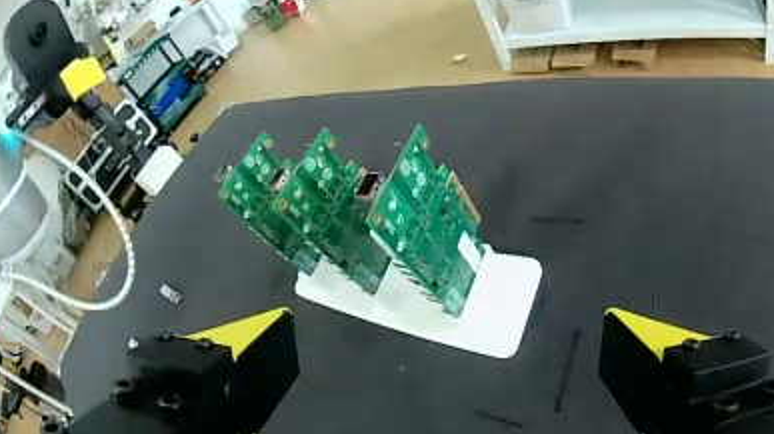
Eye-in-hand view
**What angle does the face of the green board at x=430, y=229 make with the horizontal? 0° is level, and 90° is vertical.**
89 degrees.

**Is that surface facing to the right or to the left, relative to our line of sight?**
To the right.

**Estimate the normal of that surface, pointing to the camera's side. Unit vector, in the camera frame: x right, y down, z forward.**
[0.77, 0.13, -0.62]

